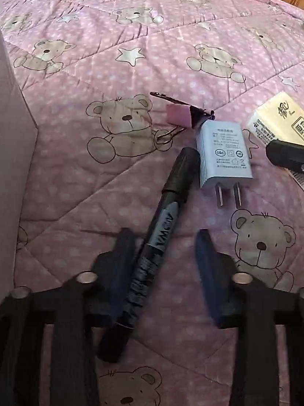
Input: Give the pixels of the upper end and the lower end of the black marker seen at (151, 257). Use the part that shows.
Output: (192, 148) and (108, 362)
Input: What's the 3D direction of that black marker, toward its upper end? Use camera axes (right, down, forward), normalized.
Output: x=0.36, y=-0.88, z=0.32
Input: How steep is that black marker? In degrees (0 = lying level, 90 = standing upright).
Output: 0°
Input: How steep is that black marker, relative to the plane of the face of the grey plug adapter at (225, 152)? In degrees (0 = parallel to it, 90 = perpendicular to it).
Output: 1°
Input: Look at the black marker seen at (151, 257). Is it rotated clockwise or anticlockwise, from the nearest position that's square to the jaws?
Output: clockwise
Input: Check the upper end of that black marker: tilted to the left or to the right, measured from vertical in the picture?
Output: to the right
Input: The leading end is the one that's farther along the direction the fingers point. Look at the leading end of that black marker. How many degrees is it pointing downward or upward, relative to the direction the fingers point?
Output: upward by 47°
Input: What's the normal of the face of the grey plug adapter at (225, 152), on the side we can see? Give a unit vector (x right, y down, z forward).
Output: x=0.04, y=-0.31, z=-0.95
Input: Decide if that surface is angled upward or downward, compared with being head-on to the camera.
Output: upward
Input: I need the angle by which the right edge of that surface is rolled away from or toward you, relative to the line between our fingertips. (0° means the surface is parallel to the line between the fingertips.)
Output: away from me by 4°
